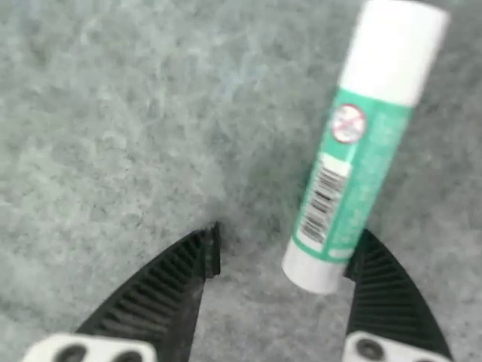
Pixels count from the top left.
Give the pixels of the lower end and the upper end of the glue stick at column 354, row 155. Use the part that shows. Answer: column 306, row 290 and column 408, row 0
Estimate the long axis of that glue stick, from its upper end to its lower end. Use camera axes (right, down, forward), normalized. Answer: [-0.21, 0.91, 0.36]
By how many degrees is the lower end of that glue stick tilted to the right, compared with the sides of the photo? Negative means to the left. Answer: -19
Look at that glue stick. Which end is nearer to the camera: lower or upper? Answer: the upper end
